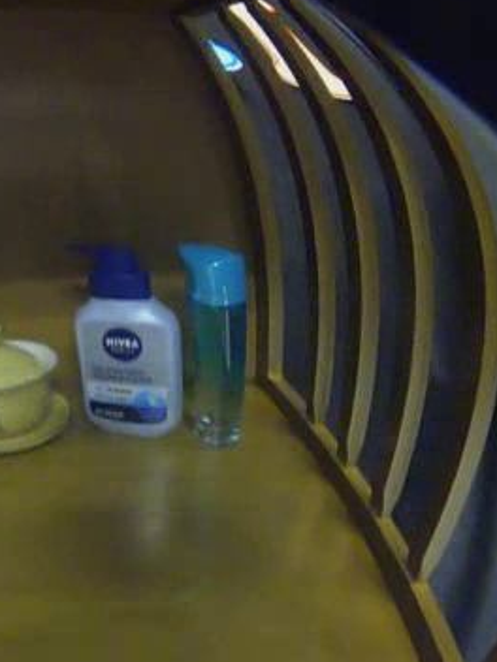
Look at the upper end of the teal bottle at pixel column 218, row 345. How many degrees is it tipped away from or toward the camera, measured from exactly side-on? 23° toward
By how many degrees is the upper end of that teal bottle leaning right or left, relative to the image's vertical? 1° right
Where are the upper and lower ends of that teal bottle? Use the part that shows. column 214, row 245 and column 211, row 447
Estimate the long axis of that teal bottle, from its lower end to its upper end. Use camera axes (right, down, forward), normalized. [0.11, -0.93, -0.34]
